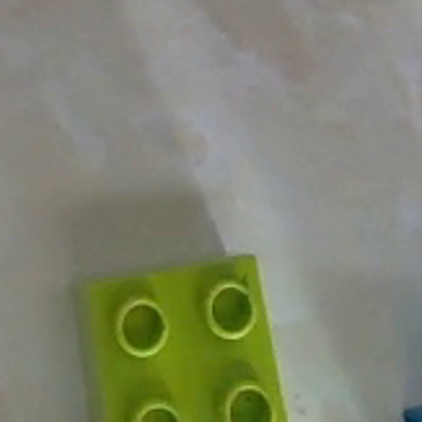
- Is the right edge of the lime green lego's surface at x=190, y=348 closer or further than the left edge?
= further
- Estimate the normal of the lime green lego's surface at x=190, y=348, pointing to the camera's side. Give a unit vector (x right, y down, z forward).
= (0.22, -0.06, -0.97)
